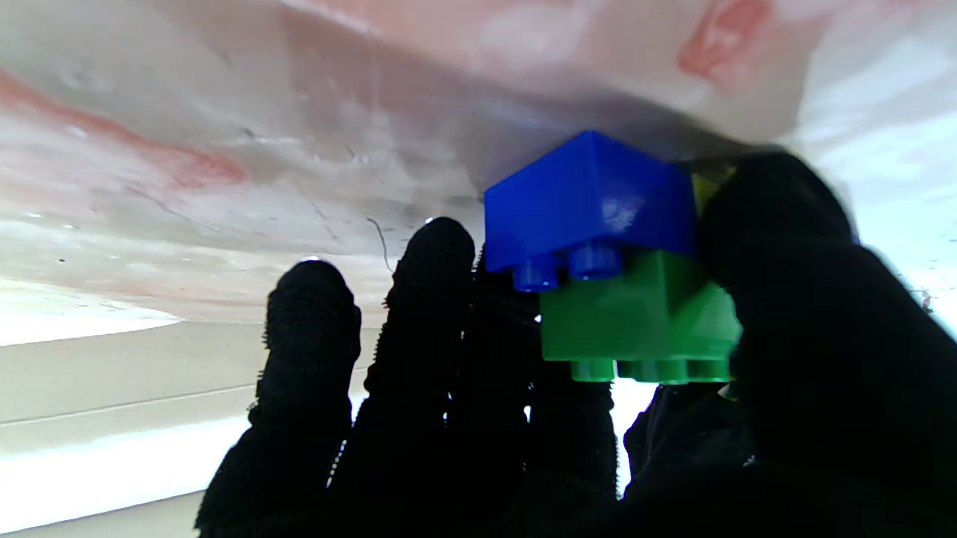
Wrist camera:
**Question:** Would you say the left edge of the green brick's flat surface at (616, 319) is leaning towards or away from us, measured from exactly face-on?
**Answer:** away from us

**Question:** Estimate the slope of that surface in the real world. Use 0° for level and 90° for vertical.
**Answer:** 80°

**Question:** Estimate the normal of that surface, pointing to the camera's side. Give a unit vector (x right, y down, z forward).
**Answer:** (-0.69, 0.01, -0.73)

